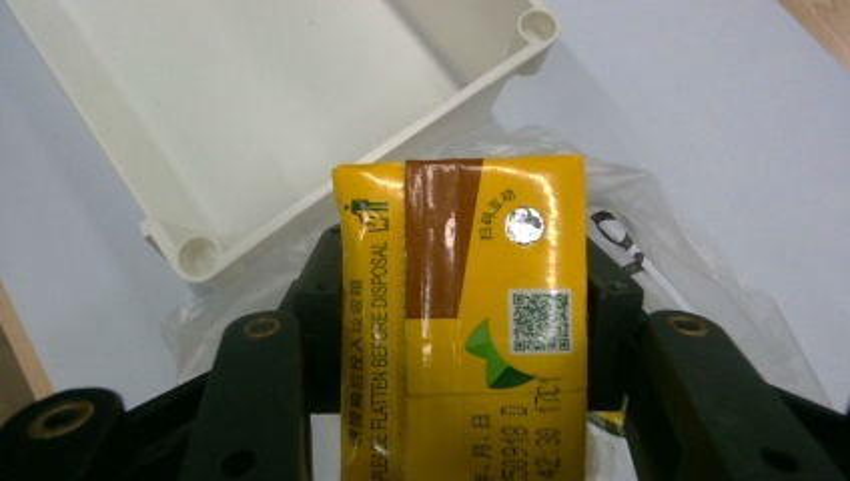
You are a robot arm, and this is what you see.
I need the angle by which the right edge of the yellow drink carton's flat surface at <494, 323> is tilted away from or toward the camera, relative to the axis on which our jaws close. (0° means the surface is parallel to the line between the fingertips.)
1° toward

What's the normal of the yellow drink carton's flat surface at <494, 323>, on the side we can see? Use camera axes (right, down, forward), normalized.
x=0.00, y=-0.02, z=-1.00

